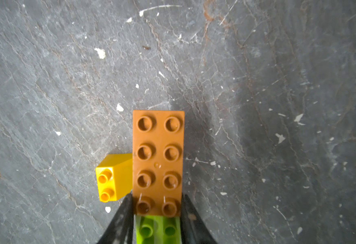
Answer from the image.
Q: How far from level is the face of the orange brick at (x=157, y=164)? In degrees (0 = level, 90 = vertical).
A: 7°.
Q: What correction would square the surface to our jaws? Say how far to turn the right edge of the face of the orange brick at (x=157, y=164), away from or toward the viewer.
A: Turn it away from the viewer by 2°.
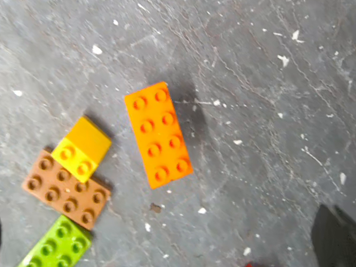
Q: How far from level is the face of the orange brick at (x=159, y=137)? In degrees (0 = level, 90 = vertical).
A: 2°.
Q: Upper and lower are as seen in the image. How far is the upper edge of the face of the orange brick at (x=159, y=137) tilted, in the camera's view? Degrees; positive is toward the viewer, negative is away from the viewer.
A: 11
